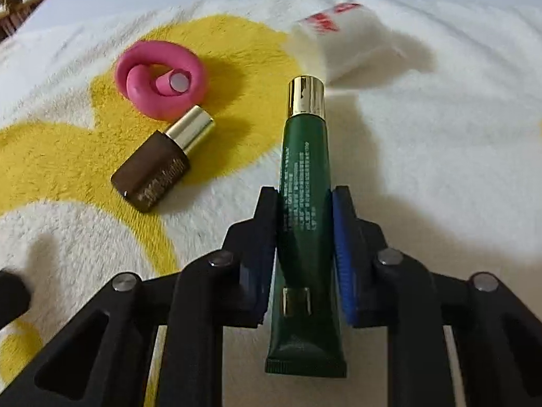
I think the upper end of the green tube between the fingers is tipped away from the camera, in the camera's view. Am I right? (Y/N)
Y
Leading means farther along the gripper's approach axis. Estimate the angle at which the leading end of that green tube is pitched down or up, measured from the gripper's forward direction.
up by 33°
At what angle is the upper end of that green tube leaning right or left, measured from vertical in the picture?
0°
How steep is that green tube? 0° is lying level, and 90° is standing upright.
4°
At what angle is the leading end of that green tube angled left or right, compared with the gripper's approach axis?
0°
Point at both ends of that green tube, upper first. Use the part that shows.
x=305, y=75 and x=305, y=378
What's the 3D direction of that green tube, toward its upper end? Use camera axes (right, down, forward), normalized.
[0.06, -0.89, 0.44]
